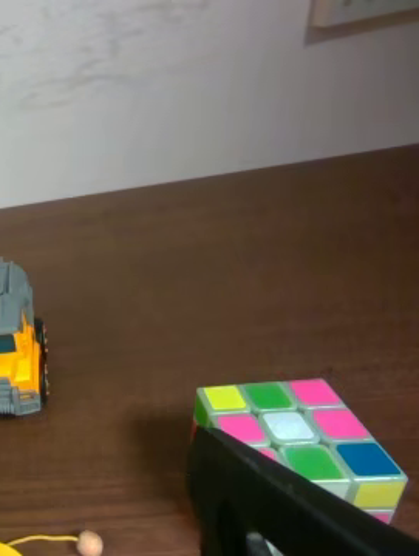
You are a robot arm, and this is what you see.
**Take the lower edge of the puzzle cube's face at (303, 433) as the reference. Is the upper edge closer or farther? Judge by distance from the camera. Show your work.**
Normal (right, down, forward): (0.09, -0.85, -0.51)
Result: farther

